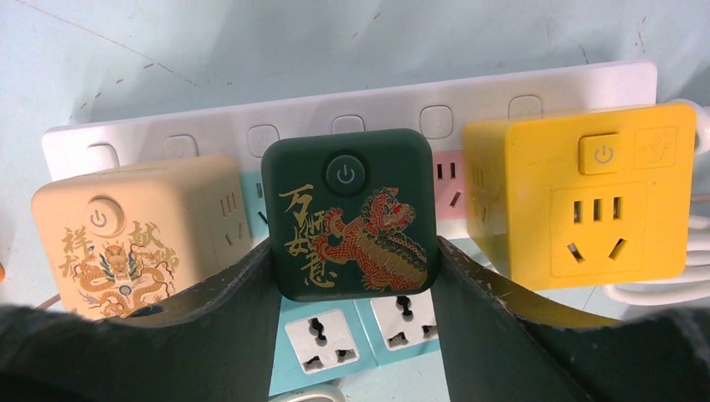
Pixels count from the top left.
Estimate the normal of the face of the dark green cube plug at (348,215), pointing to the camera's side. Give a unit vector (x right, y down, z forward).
x=-0.04, y=0.12, z=-0.99

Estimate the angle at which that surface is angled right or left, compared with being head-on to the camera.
4° left.

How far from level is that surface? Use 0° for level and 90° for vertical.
5°.

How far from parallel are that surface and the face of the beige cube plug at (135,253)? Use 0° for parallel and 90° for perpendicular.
6°.

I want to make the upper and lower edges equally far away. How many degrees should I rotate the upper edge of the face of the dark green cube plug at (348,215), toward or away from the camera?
Turn it 9° away from the camera.

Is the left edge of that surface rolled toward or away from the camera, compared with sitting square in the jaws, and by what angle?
2° away.

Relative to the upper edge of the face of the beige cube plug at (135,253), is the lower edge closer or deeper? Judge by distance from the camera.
Deeper.

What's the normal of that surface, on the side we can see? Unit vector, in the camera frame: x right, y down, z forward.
x=-0.05, y=0.22, z=-0.97

